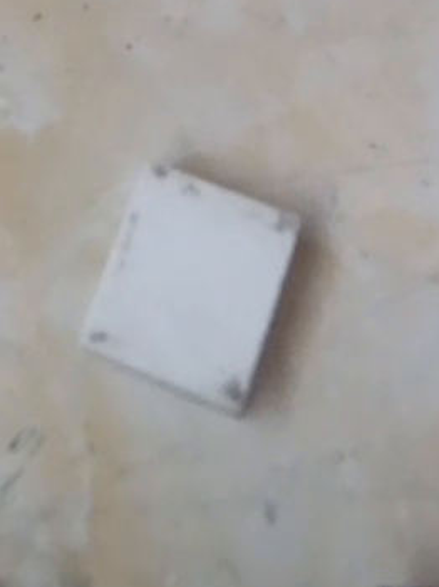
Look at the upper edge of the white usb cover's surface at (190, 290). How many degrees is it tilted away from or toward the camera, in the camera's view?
away by 9 deg
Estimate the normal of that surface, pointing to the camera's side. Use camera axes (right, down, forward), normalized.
x=0.03, y=-0.16, z=-0.99
